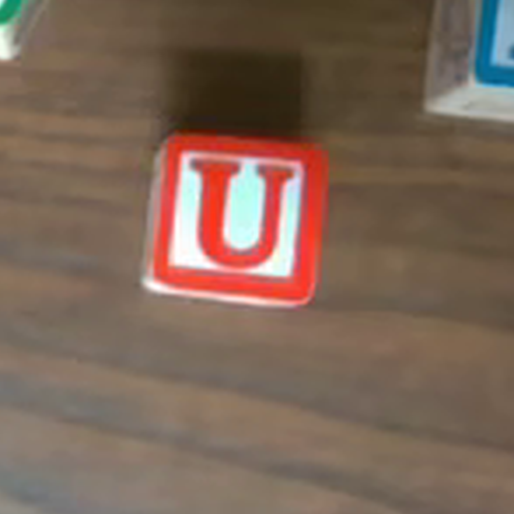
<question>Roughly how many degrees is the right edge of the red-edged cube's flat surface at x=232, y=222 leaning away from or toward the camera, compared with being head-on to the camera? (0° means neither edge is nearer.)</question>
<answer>8° away from the camera</answer>
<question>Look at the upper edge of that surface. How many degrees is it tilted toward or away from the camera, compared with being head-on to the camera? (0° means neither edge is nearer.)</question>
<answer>5° away from the camera</answer>
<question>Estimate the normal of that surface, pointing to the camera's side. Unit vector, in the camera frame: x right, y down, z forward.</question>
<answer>x=0.16, y=-0.05, z=-0.99</answer>
